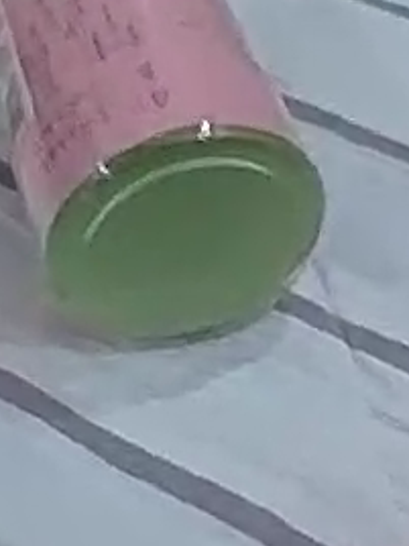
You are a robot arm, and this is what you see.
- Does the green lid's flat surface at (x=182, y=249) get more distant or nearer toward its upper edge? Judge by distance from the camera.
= Nearer.
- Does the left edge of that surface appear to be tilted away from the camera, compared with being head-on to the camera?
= No.
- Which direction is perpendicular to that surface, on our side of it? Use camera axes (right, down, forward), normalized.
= x=0.26, y=0.67, z=-0.70
